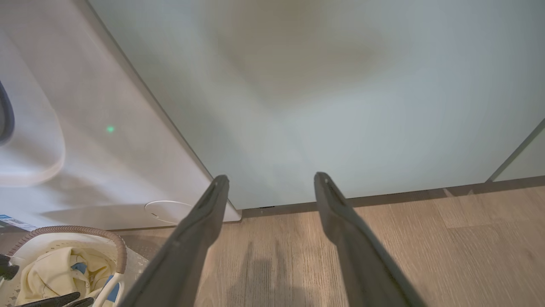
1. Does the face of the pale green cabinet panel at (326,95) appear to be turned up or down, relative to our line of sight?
down
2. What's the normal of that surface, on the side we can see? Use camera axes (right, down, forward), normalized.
x=0.03, y=0.76, z=-0.65
